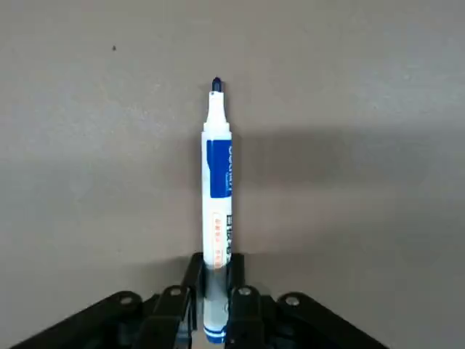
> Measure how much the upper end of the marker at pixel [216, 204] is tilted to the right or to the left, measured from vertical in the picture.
0°
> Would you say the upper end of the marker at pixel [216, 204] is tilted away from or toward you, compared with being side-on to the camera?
toward
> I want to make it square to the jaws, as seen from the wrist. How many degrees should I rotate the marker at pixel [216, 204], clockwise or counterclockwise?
turn it CCW by 1°
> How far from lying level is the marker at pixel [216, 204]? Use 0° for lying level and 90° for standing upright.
1°
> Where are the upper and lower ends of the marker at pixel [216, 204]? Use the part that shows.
[216, 77] and [216, 342]
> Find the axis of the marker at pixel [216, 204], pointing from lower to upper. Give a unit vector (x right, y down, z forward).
x=0.01, y=-1.00, z=-0.10
